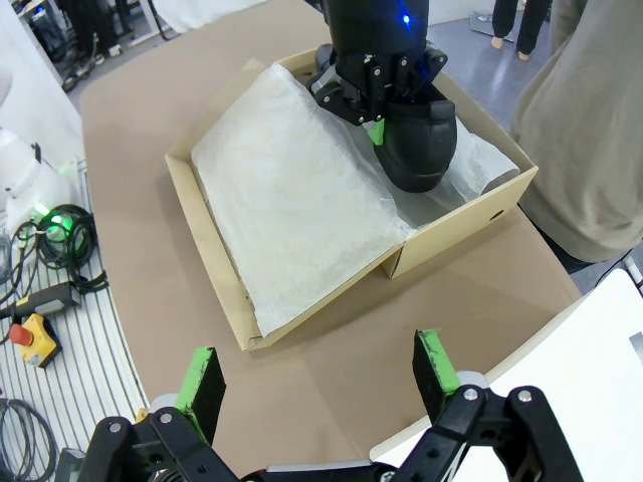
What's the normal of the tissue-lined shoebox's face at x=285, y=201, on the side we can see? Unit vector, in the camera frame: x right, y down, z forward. (-0.55, -0.07, -0.83)
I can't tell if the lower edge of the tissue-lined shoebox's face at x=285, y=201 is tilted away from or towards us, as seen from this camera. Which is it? towards
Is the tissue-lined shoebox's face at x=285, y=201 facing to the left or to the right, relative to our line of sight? left
